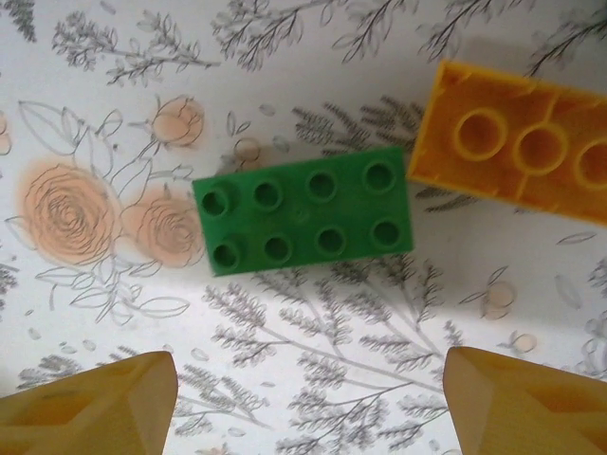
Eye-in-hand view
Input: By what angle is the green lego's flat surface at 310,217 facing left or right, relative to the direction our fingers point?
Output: left by 8 degrees
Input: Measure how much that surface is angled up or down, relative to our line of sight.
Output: down by 12 degrees
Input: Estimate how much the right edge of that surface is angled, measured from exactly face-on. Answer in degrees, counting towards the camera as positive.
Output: 7
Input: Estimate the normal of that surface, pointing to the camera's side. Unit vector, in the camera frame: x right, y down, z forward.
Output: x=-0.14, y=0.24, z=-0.96
